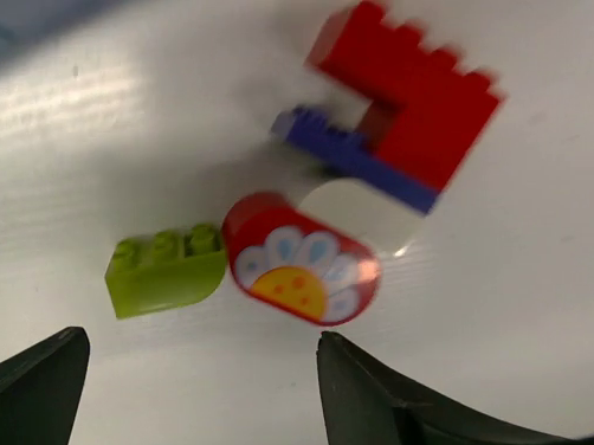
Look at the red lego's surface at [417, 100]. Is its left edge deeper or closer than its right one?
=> closer
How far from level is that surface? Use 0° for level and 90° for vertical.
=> 2°
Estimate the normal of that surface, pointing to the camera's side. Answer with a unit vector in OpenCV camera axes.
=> (0.23, 0.23, -0.95)
